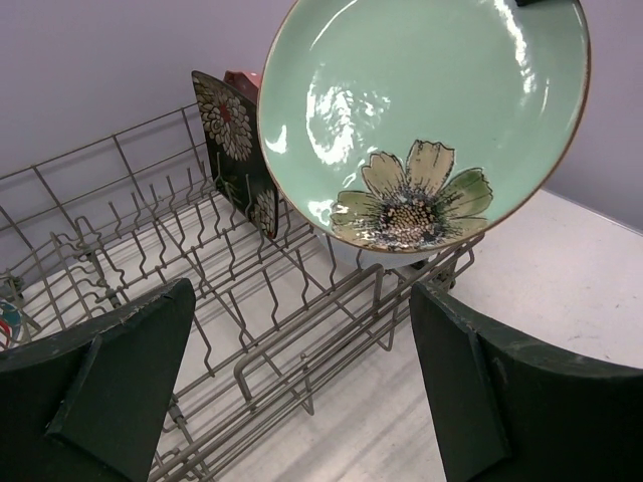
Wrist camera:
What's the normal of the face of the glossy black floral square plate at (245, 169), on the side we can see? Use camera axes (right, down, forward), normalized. x=-0.77, y=0.34, z=-0.53
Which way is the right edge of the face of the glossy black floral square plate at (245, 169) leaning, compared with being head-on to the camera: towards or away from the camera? towards
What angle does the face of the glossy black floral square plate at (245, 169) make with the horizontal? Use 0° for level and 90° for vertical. 79 deg
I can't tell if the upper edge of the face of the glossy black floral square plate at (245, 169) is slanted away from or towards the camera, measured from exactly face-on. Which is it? towards
